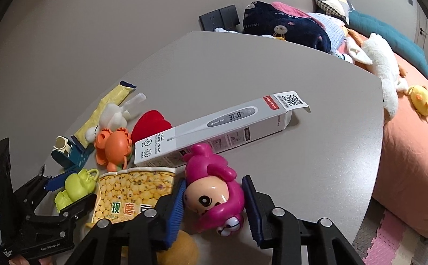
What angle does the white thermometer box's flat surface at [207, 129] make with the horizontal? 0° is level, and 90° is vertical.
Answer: 1 degree
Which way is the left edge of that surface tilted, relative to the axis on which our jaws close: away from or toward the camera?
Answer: away from the camera
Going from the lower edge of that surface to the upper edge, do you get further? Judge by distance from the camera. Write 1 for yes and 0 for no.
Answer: 1
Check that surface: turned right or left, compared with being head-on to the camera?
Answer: left
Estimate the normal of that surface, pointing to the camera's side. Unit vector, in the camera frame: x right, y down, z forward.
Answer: [-0.23, -0.59, -0.77]
